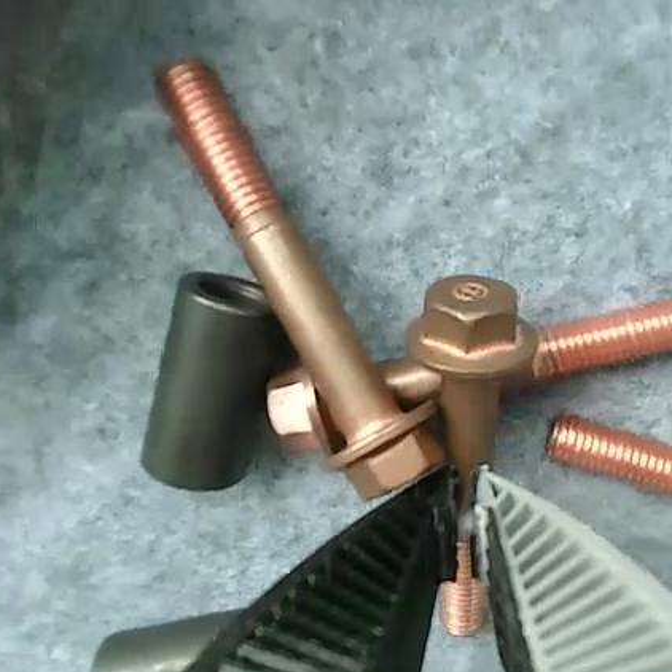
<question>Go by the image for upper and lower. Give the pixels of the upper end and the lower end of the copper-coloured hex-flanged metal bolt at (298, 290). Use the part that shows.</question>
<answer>(176, 65) and (403, 484)</answer>
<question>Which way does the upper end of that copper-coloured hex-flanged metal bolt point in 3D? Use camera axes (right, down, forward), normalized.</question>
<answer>[-0.46, -0.88, 0.15]</answer>
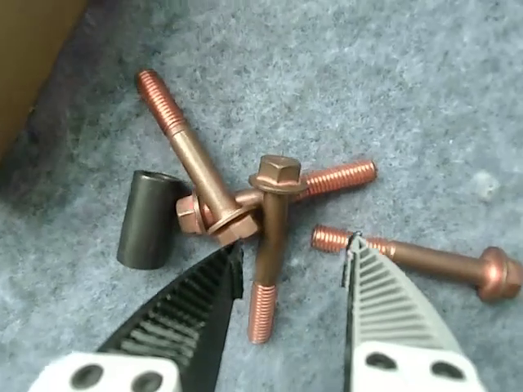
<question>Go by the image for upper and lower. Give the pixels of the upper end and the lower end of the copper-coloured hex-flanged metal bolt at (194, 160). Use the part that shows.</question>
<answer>(141, 71) and (242, 240)</answer>
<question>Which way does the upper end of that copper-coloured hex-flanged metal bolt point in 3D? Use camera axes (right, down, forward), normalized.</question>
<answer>[-0.52, -0.83, 0.21]</answer>
